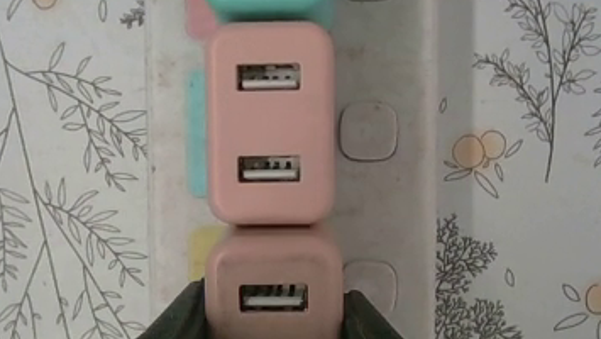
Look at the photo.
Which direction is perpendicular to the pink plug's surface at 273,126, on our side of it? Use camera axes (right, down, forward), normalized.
[-0.01, -0.03, -1.00]

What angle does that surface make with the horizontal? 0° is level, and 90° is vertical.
3°

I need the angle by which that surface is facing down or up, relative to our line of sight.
6° up

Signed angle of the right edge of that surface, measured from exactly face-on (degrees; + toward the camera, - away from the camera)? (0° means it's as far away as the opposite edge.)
3

